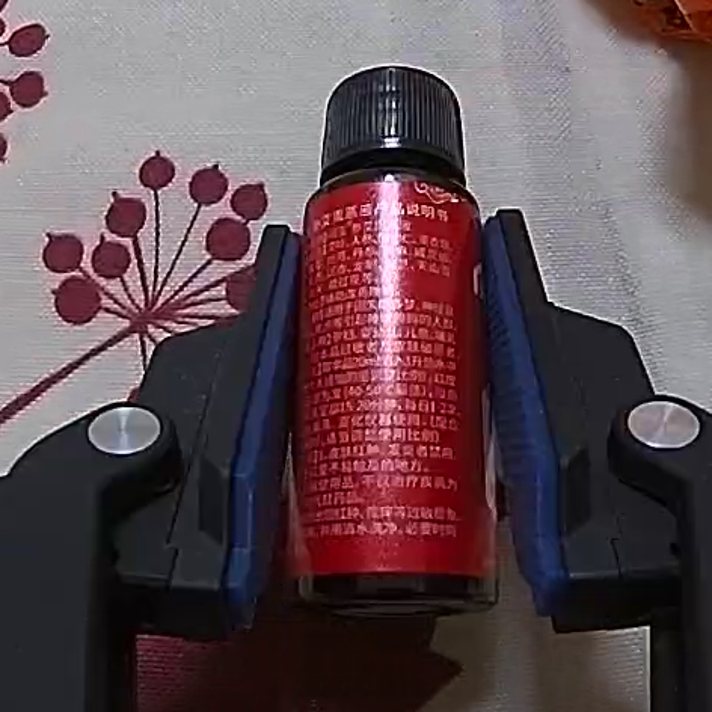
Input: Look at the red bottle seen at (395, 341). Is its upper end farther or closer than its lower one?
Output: farther
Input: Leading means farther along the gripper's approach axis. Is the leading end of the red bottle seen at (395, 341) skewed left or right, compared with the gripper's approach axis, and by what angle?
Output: 0°
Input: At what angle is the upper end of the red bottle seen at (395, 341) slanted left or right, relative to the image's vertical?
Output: 0°
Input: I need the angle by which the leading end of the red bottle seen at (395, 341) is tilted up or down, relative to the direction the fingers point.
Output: 34° up
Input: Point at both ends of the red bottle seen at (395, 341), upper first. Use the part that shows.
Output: (394, 67) and (397, 613)
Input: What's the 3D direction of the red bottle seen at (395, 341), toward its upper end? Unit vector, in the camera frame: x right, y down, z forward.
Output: (0.02, -0.94, 0.34)
